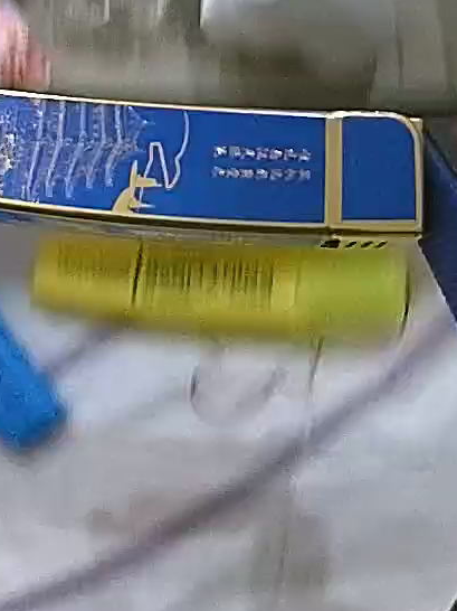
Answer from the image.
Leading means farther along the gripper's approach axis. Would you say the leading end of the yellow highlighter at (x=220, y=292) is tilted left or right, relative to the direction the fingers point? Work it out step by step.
Ends: left (x=34, y=265); right (x=408, y=302)
Axis, right to left (right, down, forward): (-0.98, -0.11, 0.16)
Fingers: (-0.08, -0.70, 0.71)
Result: Left
